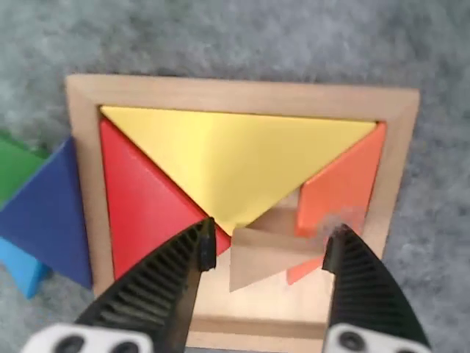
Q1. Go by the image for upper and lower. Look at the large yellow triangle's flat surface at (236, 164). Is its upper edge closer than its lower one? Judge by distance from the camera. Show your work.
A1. Normal (right, down, forward): x=-0.09, y=0.41, z=-0.91
Result: yes

